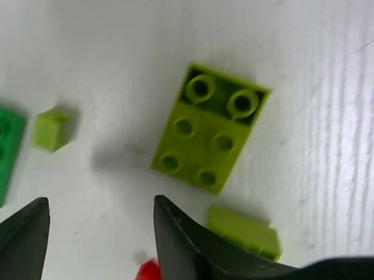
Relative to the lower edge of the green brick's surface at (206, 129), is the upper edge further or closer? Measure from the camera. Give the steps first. Normal (right, down, forward): (-0.14, 0.25, -0.96)
Result: closer
